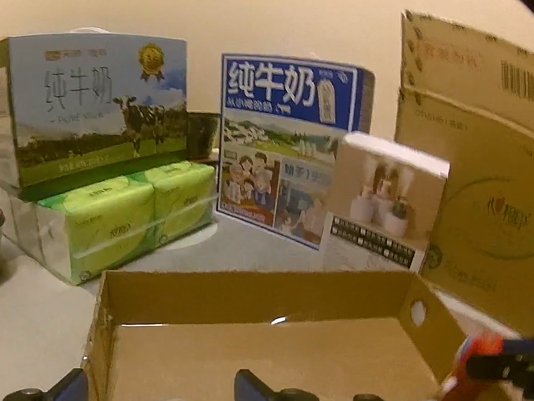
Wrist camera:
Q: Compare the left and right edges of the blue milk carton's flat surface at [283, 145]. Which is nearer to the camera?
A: Right
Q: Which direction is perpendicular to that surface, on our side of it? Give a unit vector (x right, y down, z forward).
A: (-0.49, 0.22, -0.84)
